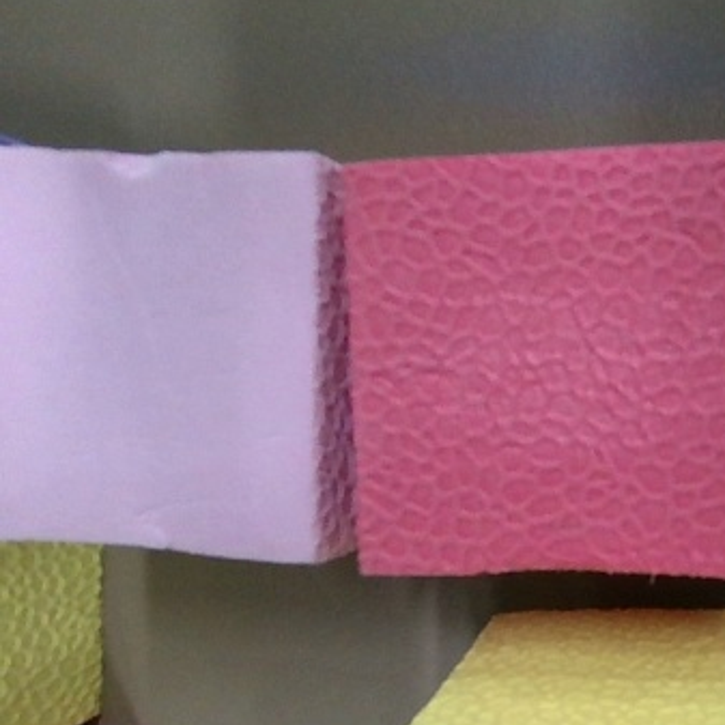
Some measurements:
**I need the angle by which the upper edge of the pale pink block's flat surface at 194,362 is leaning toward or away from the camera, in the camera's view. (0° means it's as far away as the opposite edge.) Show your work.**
Normal (right, down, forward): [-0.42, -0.03, -0.91]
Result: 1 deg away from the camera.

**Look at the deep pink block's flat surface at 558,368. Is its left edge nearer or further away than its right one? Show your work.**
Normal (right, down, forward): [-0.46, -0.06, -0.89]
Result: Further away.

